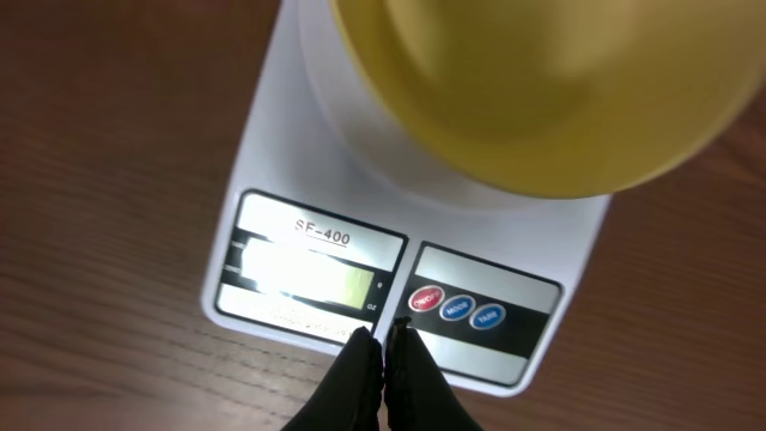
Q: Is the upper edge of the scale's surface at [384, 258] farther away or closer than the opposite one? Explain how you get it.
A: Normal (right, down, forward): [0.07, 0.22, -0.97]
Result: Closer
